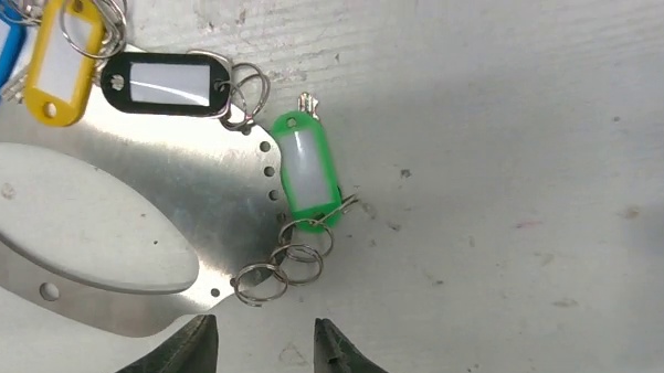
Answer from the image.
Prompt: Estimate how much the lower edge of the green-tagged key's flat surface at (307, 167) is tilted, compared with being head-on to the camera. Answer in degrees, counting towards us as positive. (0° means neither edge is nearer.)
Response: -5

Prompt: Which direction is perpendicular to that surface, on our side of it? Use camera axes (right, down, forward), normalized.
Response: [0.02, 0.13, -0.99]

